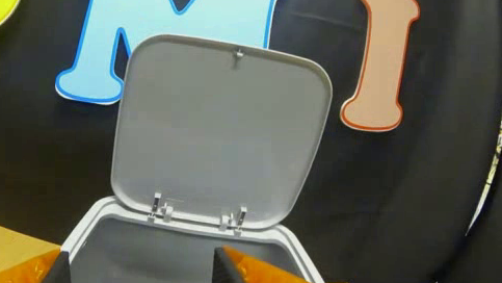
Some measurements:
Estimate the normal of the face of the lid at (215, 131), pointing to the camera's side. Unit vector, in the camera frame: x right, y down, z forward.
(0.16, 0.29, -0.94)
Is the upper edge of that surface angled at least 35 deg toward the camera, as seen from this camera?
No.
